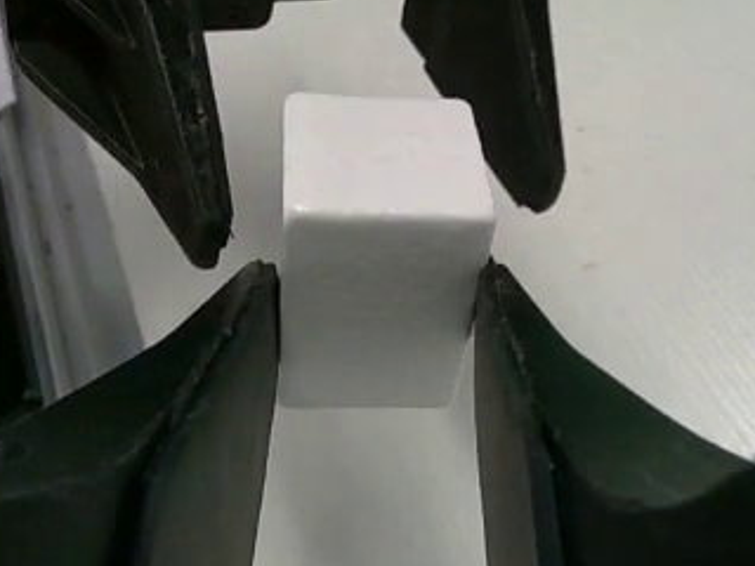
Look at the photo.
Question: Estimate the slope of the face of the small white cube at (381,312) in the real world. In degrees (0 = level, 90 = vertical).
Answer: 74 degrees

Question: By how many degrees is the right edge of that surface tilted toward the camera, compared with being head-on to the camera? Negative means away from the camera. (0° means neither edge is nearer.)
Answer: -7

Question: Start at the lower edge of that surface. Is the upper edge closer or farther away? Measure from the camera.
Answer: Closer

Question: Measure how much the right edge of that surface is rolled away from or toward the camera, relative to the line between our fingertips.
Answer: Away from the camera by 7 degrees

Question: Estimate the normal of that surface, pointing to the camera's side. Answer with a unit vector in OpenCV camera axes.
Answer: [0.08, 0.70, -0.71]

